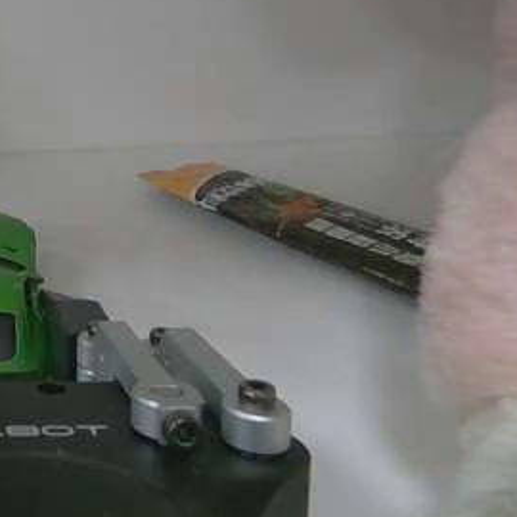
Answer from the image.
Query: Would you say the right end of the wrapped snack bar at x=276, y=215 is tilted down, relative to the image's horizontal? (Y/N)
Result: Y
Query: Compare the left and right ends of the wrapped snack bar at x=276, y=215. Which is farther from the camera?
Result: Left.
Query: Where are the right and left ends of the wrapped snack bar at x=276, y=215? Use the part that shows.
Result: x=428, y=272 and x=144, y=165
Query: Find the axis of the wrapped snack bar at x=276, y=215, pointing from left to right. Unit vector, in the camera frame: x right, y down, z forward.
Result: (0.79, 0.35, -0.51)
